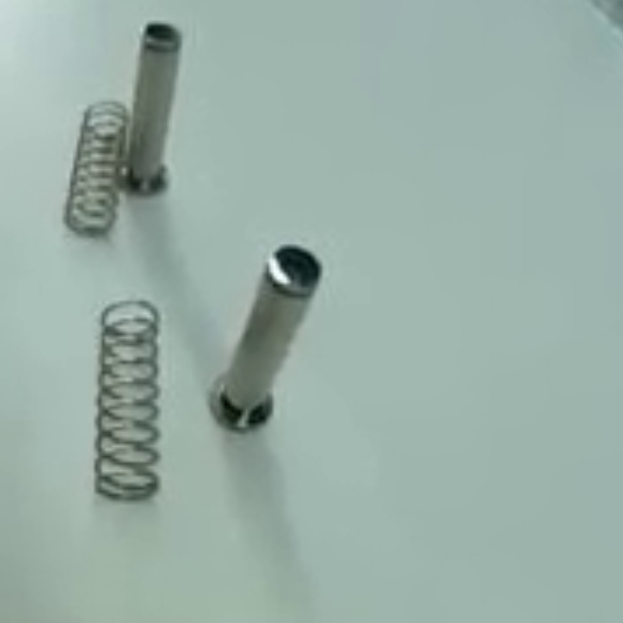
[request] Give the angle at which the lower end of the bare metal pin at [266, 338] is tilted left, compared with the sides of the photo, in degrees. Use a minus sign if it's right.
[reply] 22
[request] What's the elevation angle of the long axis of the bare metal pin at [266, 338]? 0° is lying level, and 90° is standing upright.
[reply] 89 degrees
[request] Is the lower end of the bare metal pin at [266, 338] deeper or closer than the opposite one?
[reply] deeper
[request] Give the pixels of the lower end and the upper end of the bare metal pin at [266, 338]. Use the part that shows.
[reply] [230, 429] and [303, 248]
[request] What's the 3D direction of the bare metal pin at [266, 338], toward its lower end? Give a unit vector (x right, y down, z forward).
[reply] x=-0.27, y=0.59, z=0.76
